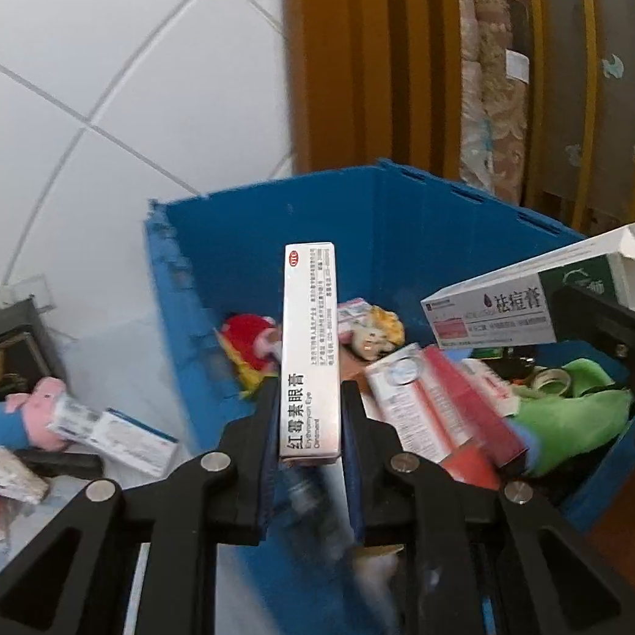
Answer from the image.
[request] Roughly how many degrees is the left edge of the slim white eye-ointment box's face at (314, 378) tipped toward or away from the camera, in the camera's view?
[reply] Toward the camera by 5°.
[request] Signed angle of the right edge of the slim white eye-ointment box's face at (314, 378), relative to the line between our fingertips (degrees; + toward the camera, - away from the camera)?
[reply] -3
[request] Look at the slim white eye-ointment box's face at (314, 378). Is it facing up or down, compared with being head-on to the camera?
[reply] Up.
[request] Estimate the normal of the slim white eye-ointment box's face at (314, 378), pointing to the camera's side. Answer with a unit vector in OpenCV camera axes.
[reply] [0.09, -0.46, -0.88]
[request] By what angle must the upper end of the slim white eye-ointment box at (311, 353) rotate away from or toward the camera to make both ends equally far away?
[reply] Turn it toward the camera by 25°.
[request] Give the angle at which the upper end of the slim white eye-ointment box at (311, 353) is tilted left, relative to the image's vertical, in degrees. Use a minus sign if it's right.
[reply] 1
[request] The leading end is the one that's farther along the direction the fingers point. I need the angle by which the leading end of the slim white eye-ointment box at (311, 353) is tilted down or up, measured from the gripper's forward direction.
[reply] Up by 43°.
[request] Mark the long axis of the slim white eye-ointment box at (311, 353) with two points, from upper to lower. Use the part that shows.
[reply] (308, 242) and (313, 463)
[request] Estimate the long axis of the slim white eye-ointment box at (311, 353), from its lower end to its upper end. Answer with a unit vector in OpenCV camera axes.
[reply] [-0.03, -0.88, 0.47]
